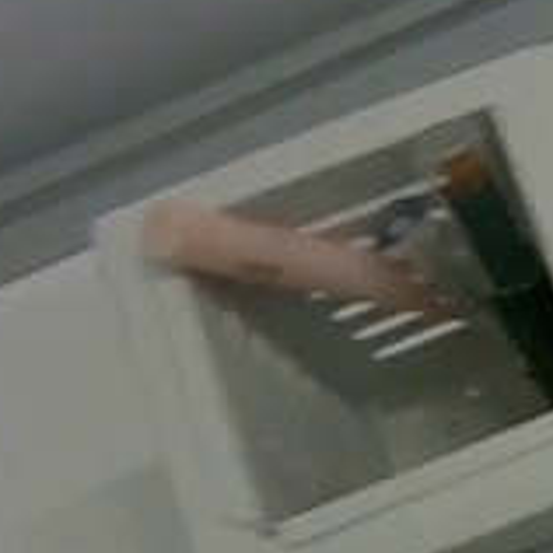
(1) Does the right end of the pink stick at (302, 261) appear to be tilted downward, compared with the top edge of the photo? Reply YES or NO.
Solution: YES
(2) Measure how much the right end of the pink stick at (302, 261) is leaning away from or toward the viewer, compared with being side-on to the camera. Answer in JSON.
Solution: {"direction": "away", "degrees": 32}
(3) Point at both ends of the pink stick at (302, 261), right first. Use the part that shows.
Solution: (449, 293) and (141, 226)
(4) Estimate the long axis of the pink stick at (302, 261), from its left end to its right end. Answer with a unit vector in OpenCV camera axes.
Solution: (0.85, 0.15, 0.51)
